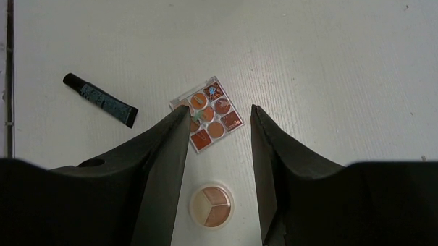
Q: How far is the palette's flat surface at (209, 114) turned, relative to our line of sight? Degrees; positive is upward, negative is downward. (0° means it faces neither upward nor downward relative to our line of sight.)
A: 9
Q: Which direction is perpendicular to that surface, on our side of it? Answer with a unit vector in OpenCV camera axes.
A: x=-0.02, y=-0.13, z=-0.99
